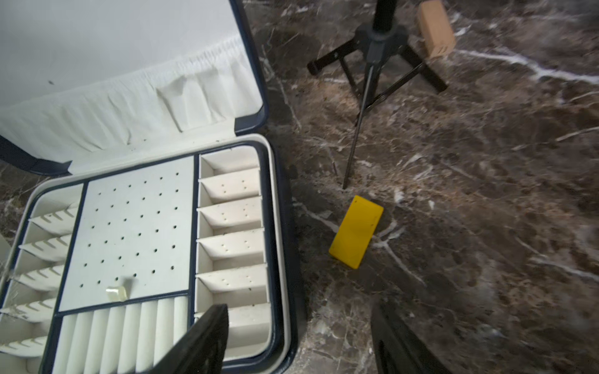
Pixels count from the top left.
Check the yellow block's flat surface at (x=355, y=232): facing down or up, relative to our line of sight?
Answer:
up
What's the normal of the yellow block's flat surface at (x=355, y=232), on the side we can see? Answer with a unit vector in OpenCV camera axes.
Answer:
(-0.15, -0.37, -0.92)
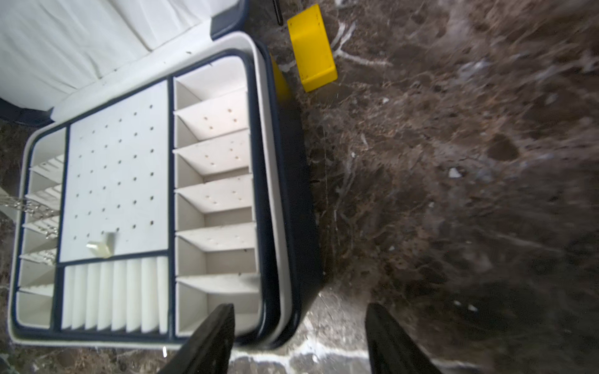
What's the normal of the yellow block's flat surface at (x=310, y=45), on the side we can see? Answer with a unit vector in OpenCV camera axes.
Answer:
(-0.27, -0.13, -0.95)
